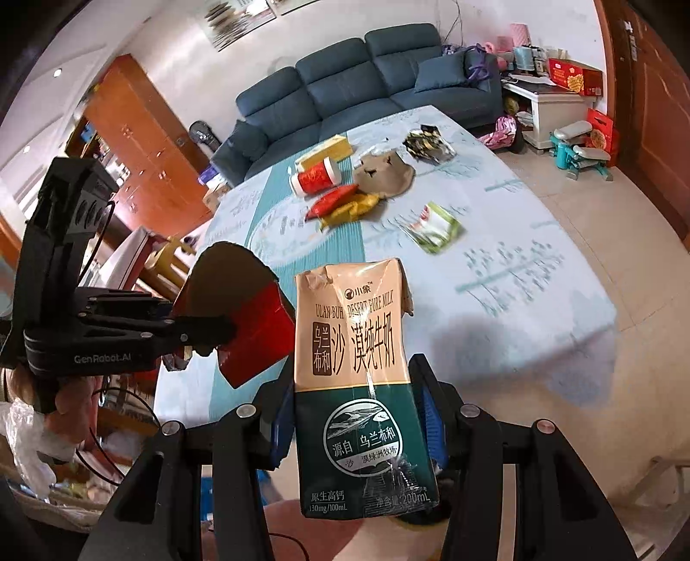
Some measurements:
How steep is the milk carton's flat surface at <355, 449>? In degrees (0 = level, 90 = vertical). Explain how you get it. Normal (right, down, forward): (-0.14, -0.58, -0.80)
Up: (-0.40, -0.57, -0.72)
Result: 16°.
